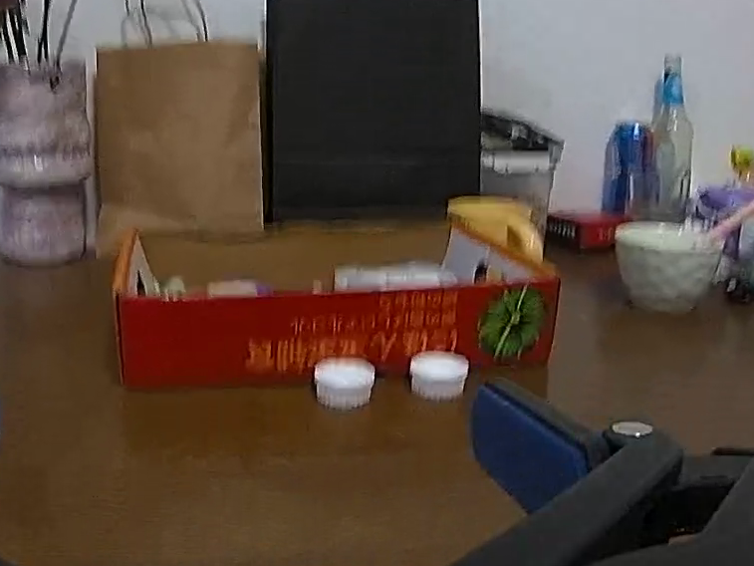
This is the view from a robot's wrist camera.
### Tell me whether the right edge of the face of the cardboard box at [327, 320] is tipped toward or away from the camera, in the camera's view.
away

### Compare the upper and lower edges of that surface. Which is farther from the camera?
lower

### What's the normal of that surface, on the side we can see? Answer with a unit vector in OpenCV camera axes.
x=0.27, y=0.29, z=-0.92

